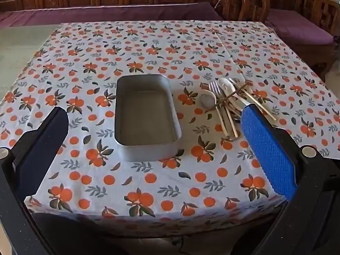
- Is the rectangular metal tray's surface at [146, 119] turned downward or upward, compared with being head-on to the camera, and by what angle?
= 41° up
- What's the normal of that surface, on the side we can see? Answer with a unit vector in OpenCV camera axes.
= [0.05, -0.63, -0.78]
